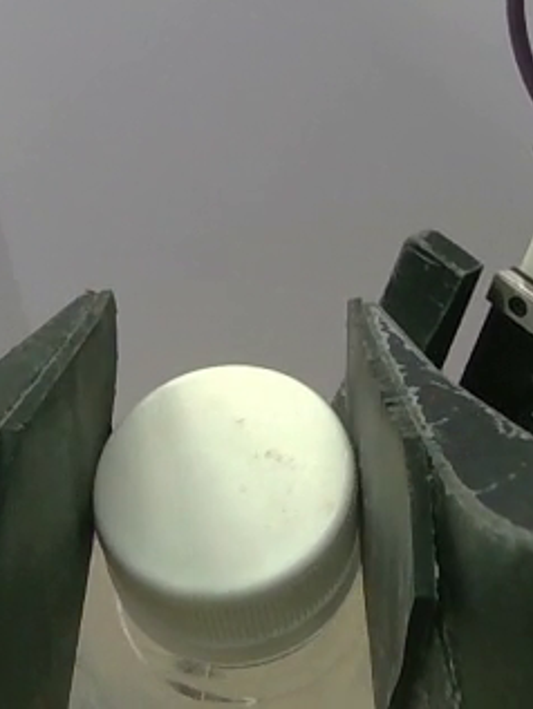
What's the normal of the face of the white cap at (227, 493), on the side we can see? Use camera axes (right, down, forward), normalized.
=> (-0.13, -0.54, -0.83)
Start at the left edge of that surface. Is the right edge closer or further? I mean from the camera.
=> closer
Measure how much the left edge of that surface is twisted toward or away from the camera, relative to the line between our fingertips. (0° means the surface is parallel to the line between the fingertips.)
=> away from the camera by 8 deg
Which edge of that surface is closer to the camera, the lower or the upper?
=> the lower edge
